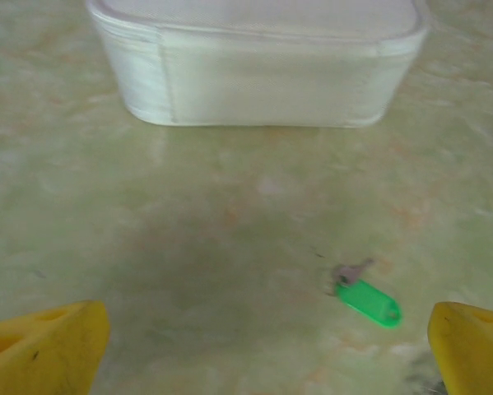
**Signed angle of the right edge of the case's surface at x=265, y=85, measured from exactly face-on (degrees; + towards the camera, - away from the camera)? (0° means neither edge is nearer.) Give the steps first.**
Normal (right, down, forward): [0.04, 0.87, -0.50]
Result: -5

